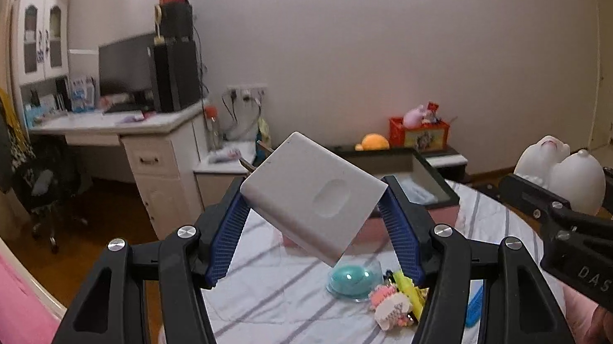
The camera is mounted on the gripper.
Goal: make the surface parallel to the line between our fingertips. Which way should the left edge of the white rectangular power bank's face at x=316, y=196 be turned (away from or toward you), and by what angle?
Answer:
turn it 3 degrees toward me
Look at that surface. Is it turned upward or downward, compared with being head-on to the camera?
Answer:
up
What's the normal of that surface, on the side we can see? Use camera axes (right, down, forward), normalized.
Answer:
[-0.05, -0.45, -0.89]
